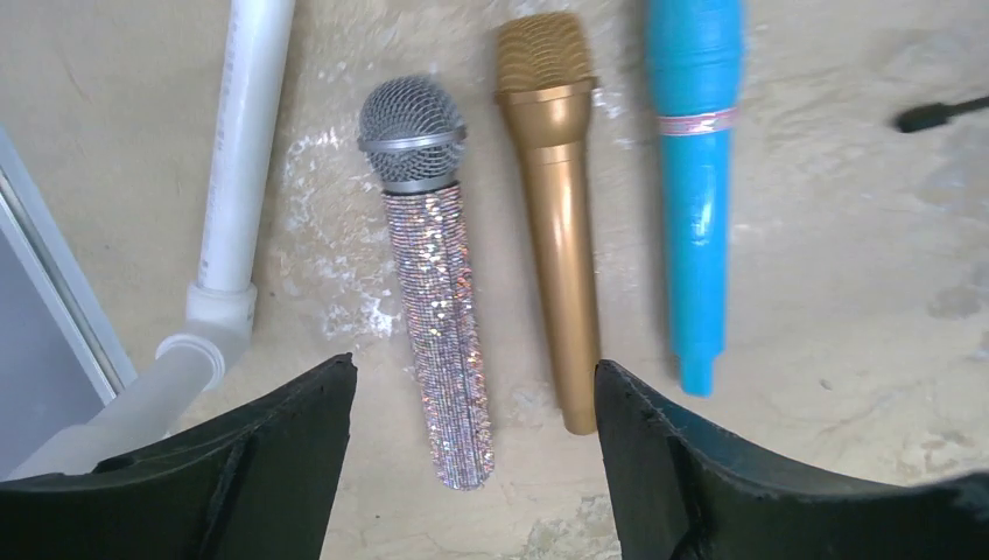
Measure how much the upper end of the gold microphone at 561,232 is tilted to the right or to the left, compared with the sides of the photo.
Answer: 6 degrees left.
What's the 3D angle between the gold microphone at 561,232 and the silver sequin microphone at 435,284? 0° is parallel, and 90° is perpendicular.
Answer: 5 degrees.
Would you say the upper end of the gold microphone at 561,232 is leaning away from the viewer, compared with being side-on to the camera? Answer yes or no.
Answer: No.
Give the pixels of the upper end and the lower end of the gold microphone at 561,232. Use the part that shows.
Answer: 537,14 and 581,434
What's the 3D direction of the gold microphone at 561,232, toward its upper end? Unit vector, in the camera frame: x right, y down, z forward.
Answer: (-0.16, -0.88, -0.45)
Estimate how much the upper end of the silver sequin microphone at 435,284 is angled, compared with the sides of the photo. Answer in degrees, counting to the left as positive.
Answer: 9
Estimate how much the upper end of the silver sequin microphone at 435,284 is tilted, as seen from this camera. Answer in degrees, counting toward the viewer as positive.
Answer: 28
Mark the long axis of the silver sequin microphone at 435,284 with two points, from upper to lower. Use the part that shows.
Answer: 402,76 and 469,490
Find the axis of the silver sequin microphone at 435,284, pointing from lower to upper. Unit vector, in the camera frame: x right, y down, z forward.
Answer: (-0.10, -0.91, -0.40)
